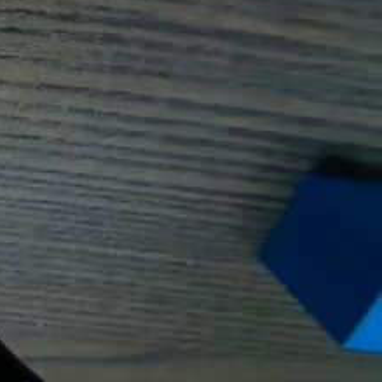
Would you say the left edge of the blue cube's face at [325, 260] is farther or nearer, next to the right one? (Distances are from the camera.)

Farther

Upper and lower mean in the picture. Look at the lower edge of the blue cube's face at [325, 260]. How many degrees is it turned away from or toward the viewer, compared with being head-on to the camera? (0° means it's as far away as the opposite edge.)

4° toward

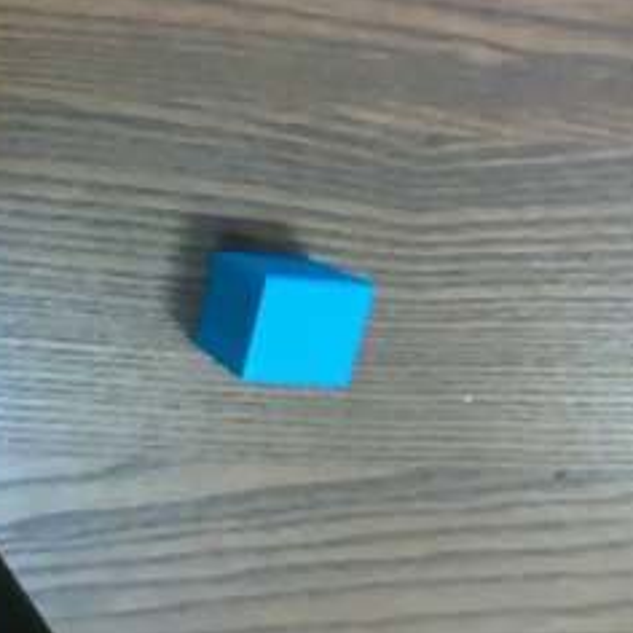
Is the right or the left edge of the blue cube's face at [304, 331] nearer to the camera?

Left

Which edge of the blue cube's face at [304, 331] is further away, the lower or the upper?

Lower

